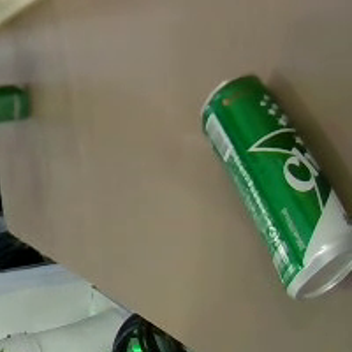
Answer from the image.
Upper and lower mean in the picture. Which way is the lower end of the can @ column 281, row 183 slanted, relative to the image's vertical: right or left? right
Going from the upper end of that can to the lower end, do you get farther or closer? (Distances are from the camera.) closer
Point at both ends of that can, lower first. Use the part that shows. column 331, row 288 and column 224, row 82
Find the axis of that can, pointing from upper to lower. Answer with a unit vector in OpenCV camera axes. (0.38, 0.77, -0.52)
